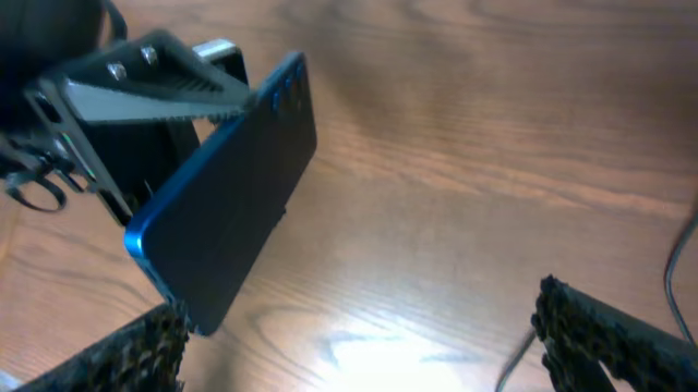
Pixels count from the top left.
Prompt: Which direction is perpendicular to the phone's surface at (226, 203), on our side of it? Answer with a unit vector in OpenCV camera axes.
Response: [0.96, 0.14, -0.24]

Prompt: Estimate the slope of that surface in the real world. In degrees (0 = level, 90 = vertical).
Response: 83 degrees

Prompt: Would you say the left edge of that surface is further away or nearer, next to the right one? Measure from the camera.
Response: nearer

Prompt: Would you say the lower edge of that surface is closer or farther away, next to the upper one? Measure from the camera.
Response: farther away

